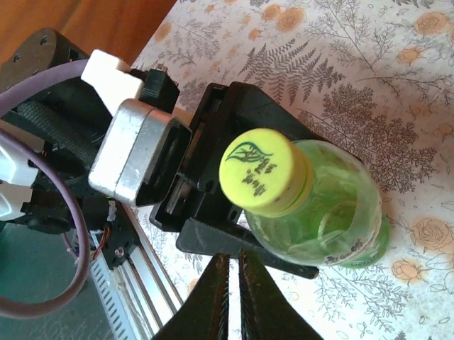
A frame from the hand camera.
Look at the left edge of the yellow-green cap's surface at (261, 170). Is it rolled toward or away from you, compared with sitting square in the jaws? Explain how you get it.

Normal (right, down, forward): x=-0.46, y=-0.26, z=-0.85
Line between the fingertips: x=1.00, y=-0.02, z=-0.02
Result: Away from me.

